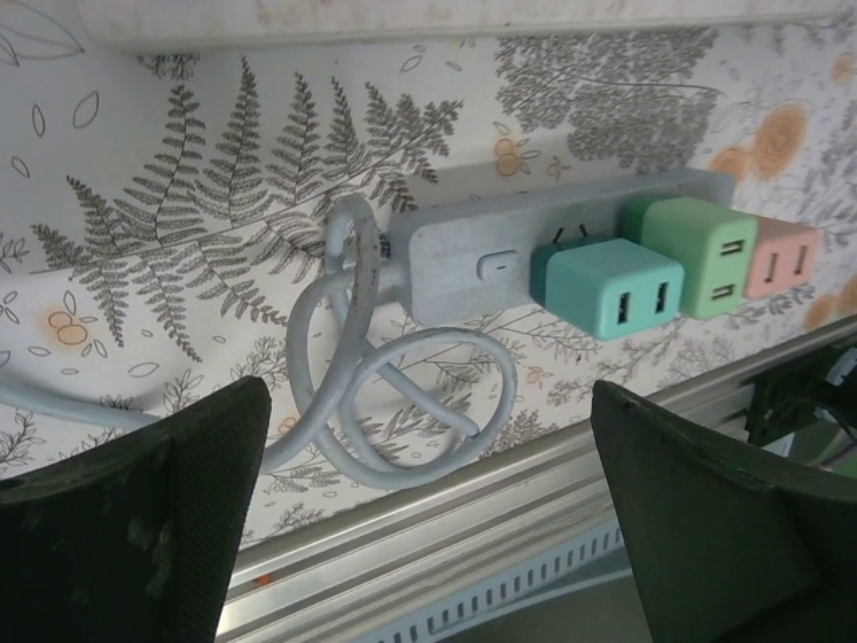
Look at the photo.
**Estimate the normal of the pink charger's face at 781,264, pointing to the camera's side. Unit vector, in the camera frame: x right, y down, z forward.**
(0.40, 0.35, -0.84)

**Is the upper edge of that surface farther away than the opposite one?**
No.

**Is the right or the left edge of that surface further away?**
Right.

